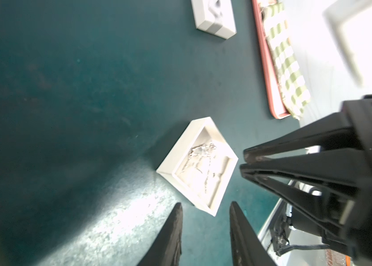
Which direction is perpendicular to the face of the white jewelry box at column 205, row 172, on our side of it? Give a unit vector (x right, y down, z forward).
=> x=0.45, y=-0.12, z=-0.88
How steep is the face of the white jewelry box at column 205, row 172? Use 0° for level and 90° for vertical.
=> 10°
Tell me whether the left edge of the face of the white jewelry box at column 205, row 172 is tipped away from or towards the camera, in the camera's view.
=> Towards
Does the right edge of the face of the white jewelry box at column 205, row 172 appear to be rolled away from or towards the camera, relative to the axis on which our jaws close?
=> Away
